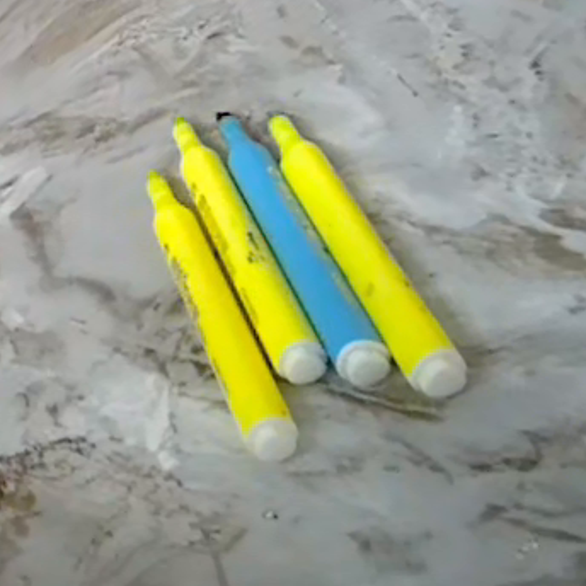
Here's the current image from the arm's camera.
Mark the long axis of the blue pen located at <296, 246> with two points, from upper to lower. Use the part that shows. <223, 117> and <376, 387>
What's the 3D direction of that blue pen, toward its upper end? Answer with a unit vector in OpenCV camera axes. [-0.34, -0.68, 0.65]
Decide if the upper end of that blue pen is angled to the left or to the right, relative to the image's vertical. Left.
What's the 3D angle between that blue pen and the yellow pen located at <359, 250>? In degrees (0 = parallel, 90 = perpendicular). 1°.
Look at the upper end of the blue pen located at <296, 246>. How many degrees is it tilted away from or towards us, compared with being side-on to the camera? 43° away.
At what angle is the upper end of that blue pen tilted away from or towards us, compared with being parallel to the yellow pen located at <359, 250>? 0°.
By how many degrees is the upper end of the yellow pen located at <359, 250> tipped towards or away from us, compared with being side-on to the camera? 42° away.
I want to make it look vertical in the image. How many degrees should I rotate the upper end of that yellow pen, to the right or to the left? Turn it 33° right.
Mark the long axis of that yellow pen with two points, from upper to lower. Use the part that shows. <273, 117> and <452, 395>
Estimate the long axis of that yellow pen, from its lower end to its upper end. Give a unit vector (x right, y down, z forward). [-0.34, -0.68, 0.65]
